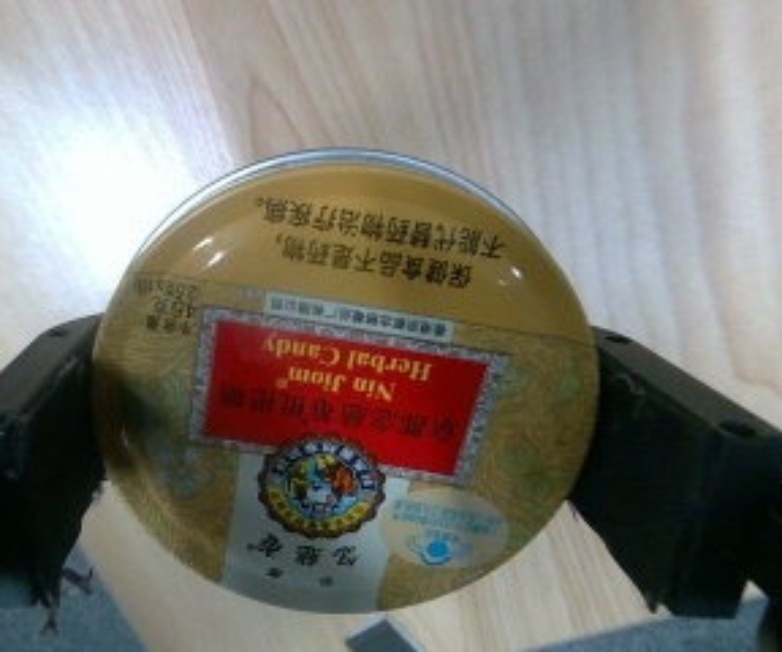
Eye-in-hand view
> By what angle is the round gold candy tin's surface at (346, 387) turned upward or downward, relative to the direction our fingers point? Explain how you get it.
Normal (right, down, forward): (0.13, 0.31, -0.94)
Fingers: (-0.20, -0.31, 0.93)
Result: 0°.
